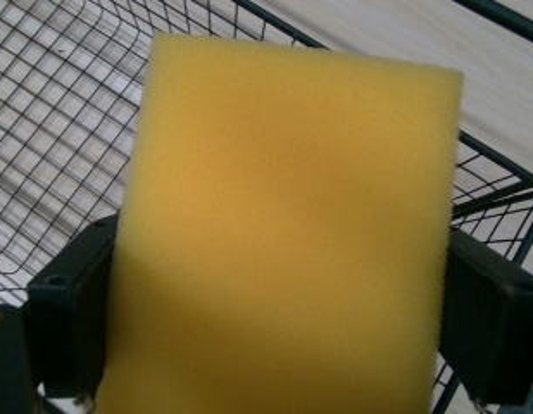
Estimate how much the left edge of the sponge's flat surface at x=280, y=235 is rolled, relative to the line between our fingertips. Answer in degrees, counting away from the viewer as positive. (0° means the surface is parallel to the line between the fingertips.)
3
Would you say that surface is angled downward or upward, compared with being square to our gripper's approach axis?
up
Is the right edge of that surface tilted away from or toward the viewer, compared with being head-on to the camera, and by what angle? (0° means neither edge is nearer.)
away by 5 degrees
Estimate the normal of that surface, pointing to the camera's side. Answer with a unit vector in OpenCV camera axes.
(0.06, -0.07, -1.00)
